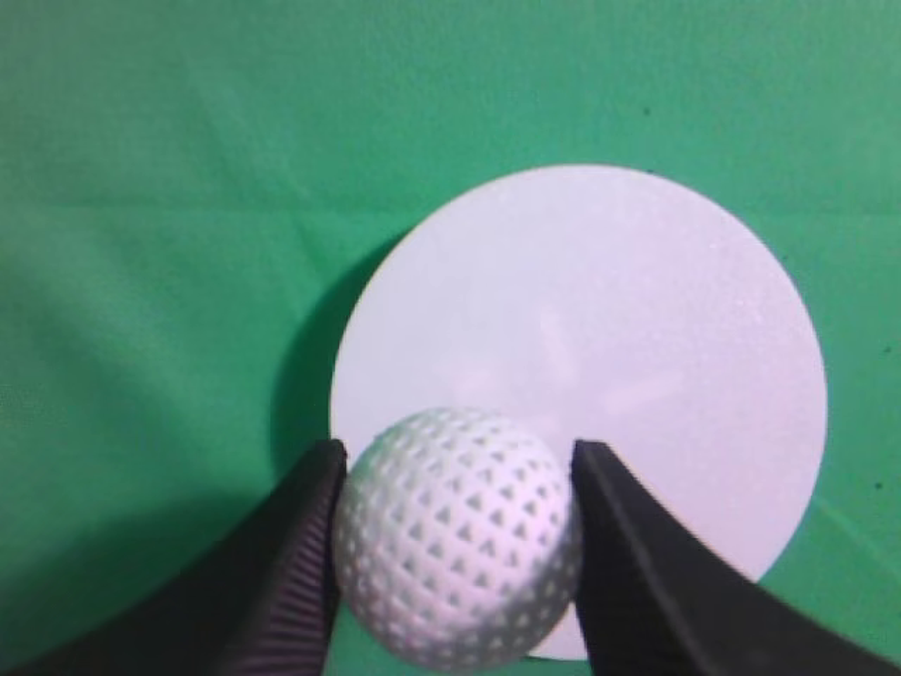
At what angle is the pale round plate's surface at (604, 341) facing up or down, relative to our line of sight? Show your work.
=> Normal (right, down, forward): x=-0.04, y=0.06, z=-1.00
Result: 4° down
